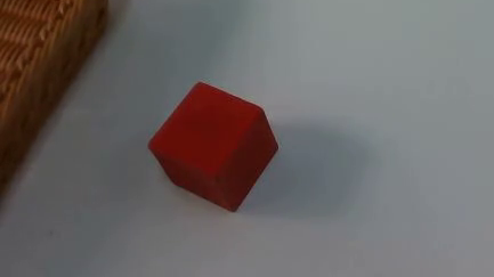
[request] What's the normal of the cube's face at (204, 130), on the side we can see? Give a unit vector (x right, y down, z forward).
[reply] x=-0.28, y=-0.48, z=-0.83
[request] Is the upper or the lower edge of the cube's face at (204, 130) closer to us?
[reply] The lower edge.
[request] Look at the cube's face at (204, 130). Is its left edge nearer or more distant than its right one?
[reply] More distant.
